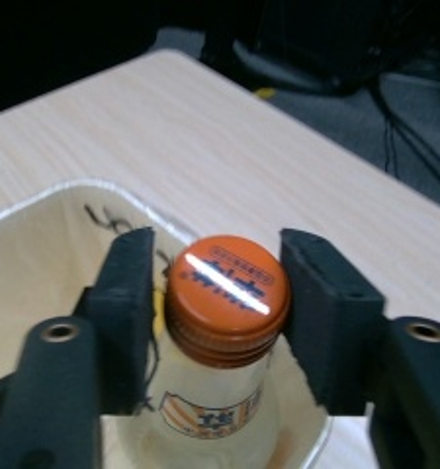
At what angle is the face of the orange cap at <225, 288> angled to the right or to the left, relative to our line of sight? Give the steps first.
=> Normal (right, down, forward): x=0.14, y=-0.66, z=-0.73
Result: 11° right
